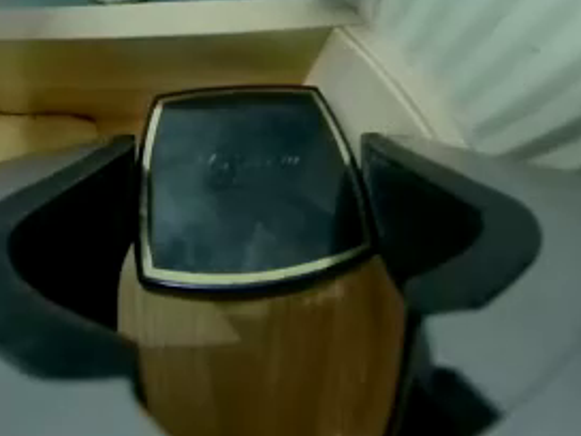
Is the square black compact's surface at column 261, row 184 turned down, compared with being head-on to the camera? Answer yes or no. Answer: no
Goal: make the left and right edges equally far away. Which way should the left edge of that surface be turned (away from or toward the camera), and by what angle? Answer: turn it 4° away from the camera
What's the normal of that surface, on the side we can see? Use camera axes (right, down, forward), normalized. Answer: (0.14, -0.25, -0.96)
